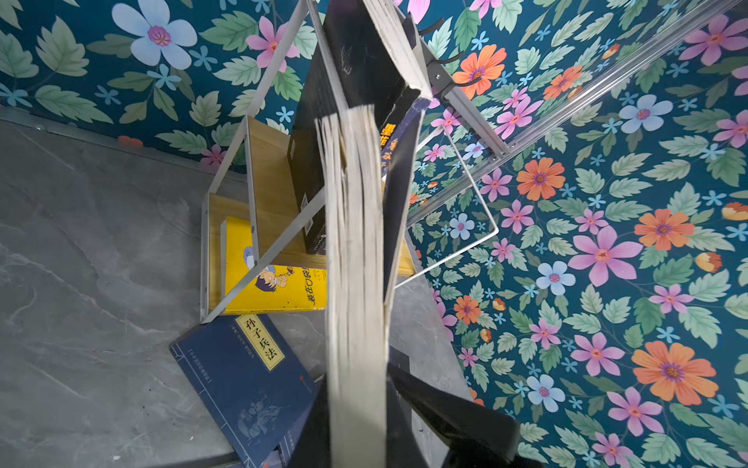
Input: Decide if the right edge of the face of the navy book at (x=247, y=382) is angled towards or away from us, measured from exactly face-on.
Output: Away.
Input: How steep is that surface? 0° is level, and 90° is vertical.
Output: 8°.
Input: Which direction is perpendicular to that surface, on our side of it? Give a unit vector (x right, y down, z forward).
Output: [0.59, -0.56, -0.58]
